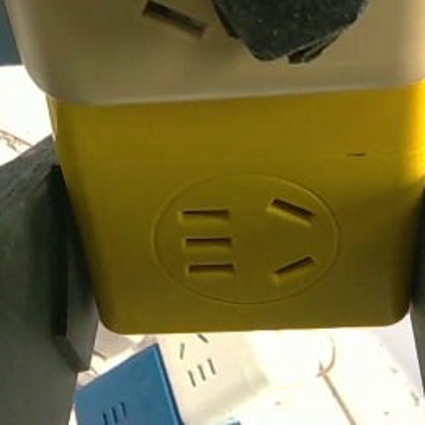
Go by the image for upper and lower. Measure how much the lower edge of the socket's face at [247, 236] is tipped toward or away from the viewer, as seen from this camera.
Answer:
45° away from the viewer
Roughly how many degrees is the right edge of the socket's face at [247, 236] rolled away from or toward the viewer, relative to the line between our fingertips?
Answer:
2° away from the viewer
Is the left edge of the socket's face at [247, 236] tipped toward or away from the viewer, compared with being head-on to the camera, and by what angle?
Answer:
1° away from the viewer
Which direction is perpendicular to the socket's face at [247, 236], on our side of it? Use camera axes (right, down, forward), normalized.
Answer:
(-0.05, 0.68, -0.73)
